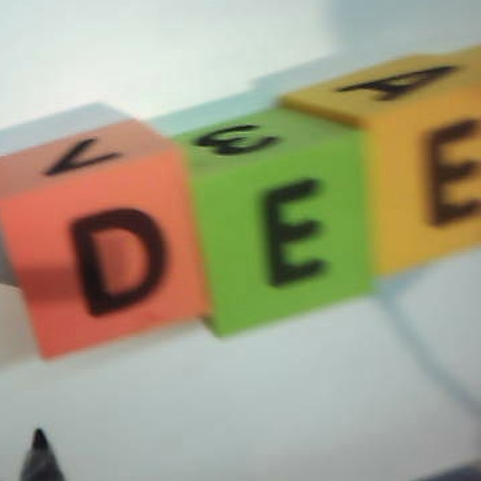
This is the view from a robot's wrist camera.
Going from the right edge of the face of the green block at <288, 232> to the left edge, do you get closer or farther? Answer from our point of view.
Closer.

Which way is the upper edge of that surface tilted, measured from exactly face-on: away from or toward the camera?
Toward.

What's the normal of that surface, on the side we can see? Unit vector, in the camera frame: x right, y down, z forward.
[0.39, 0.40, -0.83]

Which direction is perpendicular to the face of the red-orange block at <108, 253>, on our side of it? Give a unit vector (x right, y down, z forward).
[0.38, 0.40, -0.84]

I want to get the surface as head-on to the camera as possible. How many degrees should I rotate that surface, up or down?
Turn it up by 25°.

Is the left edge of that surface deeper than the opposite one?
No.

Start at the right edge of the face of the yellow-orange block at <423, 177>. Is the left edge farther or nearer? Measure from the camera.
Nearer.

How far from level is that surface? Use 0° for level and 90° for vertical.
1°.

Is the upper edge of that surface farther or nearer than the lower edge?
Nearer.

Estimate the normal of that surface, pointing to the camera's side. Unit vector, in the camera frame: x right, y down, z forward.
[0.38, 0.40, -0.84]

